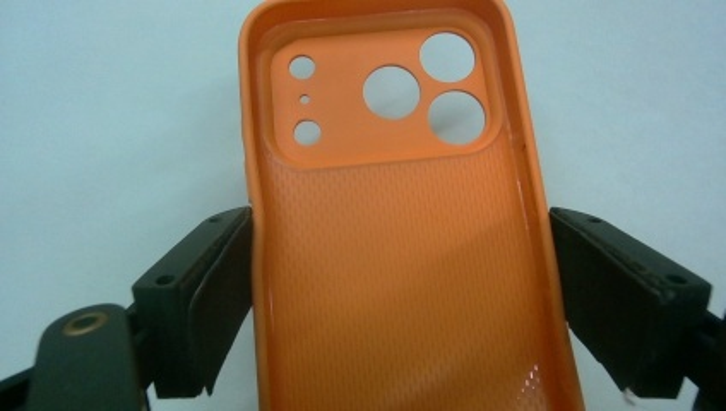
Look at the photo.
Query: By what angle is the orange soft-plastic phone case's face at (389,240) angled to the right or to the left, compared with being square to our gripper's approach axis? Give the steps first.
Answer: Normal (right, down, forward): (-0.03, -0.17, -0.98)
Fingers: (0.00, -0.30, 0.95)
Result: 2 deg left.
